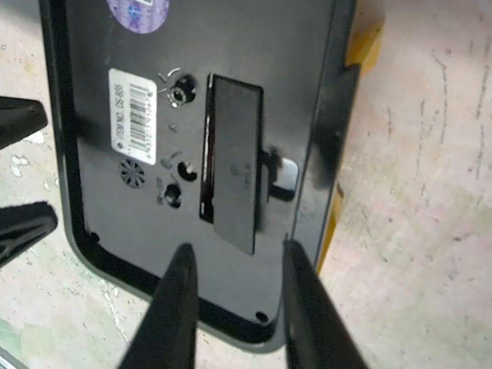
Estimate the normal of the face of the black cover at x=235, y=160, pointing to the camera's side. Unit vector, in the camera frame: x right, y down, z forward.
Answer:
x=-0.36, y=0.56, z=-0.75
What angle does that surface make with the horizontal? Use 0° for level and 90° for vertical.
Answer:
2 degrees
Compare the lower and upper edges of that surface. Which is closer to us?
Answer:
upper
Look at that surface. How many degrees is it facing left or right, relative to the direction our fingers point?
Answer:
left by 23 degrees
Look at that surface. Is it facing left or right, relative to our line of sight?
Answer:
left
